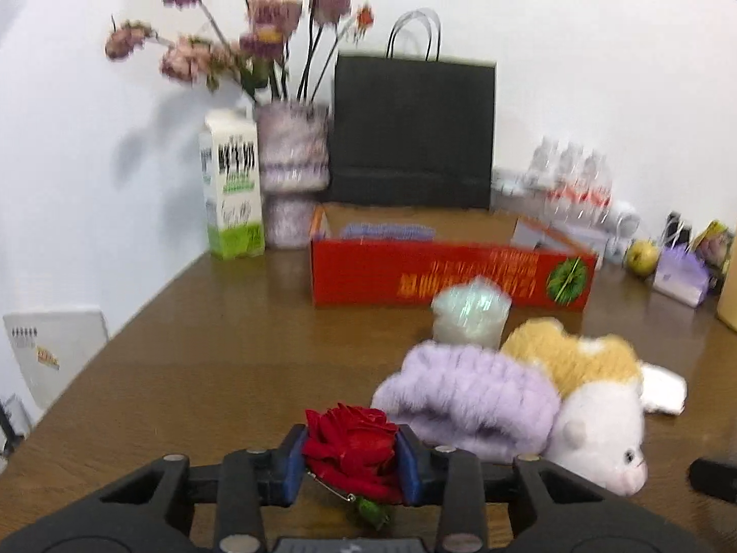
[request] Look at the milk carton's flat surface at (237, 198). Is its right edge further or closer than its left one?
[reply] further
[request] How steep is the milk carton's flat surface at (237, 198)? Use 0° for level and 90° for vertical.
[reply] 89°
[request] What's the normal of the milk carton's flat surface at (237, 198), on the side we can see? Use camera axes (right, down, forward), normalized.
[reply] [0.64, 0.26, -0.73]
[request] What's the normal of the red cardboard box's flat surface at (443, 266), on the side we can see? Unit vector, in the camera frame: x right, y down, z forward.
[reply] [0.08, 0.38, -0.92]
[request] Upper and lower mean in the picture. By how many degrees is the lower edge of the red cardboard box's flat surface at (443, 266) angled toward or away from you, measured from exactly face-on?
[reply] 21° away
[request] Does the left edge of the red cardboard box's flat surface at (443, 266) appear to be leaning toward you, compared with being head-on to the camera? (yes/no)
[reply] yes
